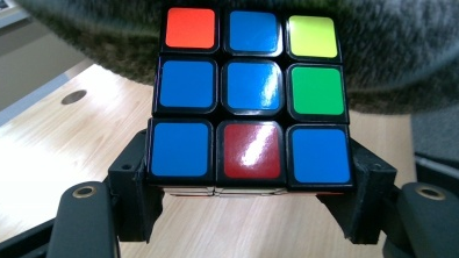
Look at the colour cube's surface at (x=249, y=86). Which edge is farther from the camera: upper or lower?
Upper.
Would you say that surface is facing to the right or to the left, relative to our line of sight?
Right.
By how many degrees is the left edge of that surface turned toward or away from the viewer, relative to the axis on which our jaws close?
1° toward.
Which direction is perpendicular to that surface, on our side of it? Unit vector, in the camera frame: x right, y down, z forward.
x=0.09, y=-0.23, z=-0.97
